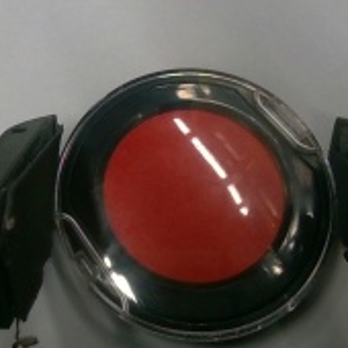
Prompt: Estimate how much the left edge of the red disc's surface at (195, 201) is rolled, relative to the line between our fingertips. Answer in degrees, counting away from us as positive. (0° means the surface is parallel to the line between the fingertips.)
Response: 1

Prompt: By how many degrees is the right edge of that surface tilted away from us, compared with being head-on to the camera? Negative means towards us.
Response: 6

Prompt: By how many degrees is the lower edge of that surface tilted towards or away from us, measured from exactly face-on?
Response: 18 degrees towards

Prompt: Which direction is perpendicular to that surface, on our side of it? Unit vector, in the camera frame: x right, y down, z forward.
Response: (0.05, -0.36, -0.93)

